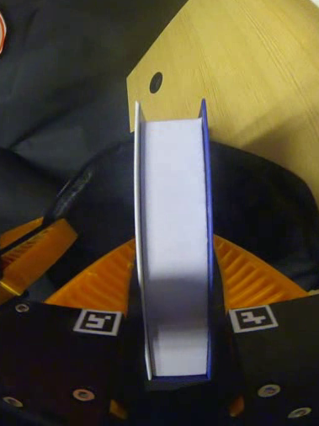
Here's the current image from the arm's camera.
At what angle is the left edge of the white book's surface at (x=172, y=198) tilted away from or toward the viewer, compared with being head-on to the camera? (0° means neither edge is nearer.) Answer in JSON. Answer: {"direction": "away", "degrees": 2}
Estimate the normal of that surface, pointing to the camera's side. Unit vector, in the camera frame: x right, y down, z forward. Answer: (-0.09, 0.03, -1.00)
